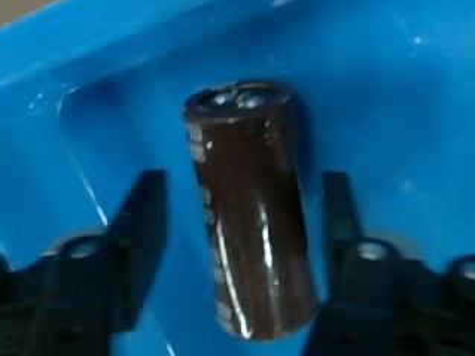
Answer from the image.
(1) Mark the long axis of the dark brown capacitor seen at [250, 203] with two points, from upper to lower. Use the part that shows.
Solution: [232, 82] and [272, 339]
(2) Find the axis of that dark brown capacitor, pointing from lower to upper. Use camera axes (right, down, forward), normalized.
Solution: [-0.15, -0.89, -0.43]
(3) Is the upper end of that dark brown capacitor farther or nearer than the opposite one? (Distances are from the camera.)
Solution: nearer
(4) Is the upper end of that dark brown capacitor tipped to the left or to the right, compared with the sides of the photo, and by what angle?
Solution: to the left by 9 deg
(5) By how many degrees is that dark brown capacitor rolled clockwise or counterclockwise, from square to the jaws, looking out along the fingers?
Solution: counterclockwise by 7 deg
